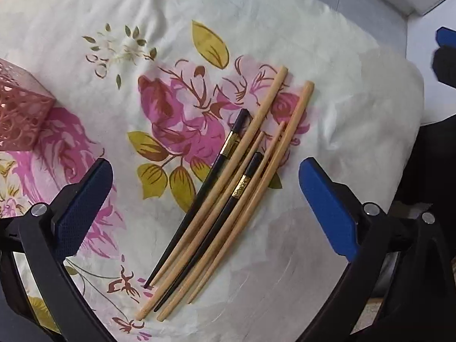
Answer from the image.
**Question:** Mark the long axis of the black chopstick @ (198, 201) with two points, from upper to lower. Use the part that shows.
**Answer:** (247, 110) and (144, 287)

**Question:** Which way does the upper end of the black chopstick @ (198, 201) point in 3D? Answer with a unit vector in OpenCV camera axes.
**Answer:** [0.47, -0.87, -0.12]

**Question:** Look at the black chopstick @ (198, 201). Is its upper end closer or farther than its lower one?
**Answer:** Closer

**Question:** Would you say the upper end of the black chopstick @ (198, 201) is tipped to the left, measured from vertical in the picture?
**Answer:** Nope

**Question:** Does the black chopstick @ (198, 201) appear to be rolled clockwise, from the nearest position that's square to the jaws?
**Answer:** Yep

